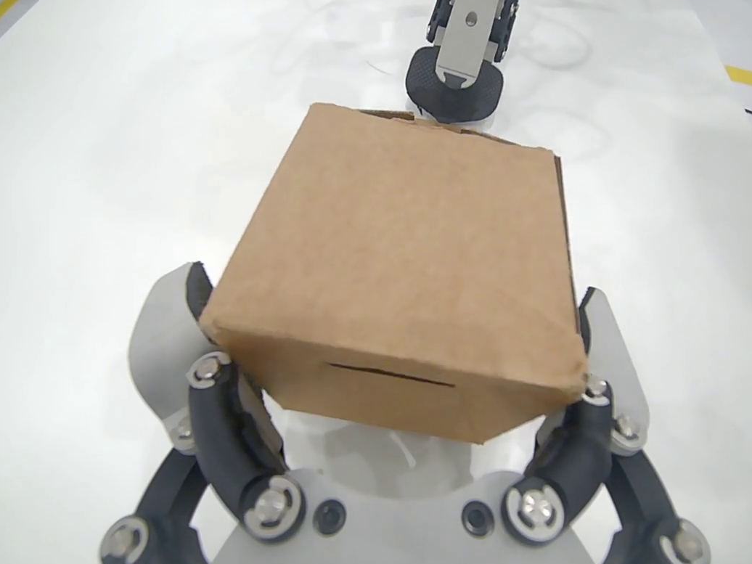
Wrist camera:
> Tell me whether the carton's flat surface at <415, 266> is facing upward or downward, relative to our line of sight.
upward
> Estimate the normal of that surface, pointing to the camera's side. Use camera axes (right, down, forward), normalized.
(0.00, -0.47, -0.88)
